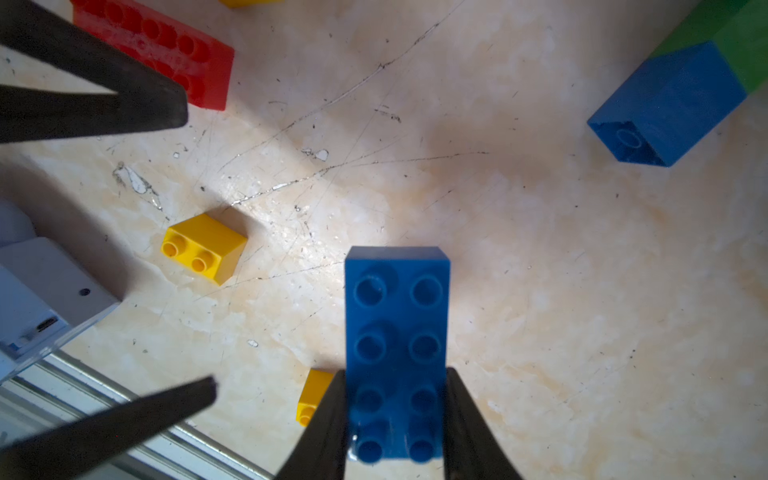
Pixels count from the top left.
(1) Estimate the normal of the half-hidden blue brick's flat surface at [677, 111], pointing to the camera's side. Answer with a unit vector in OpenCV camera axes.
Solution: (-0.05, 0.32, -0.95)
